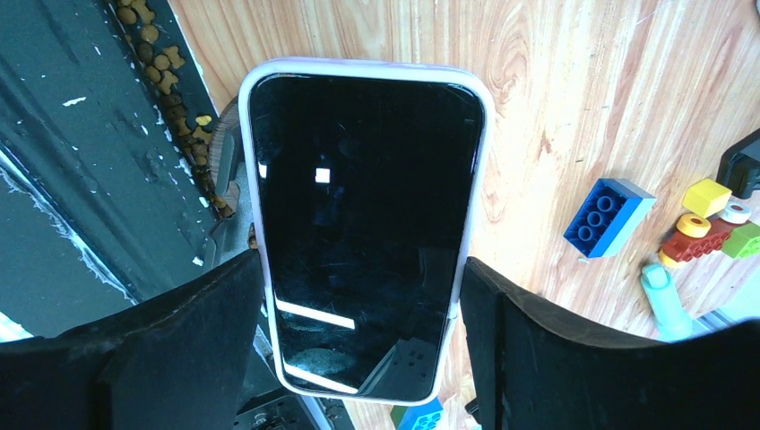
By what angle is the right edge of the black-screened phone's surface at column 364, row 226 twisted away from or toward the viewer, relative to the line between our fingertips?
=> 5 deg toward
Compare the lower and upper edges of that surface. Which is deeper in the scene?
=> Lower
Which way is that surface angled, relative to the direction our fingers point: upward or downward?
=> Up
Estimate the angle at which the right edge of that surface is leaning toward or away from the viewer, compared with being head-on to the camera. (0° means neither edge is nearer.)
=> 8 deg toward
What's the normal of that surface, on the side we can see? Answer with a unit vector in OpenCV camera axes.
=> x=-0.08, y=0.50, z=-0.86
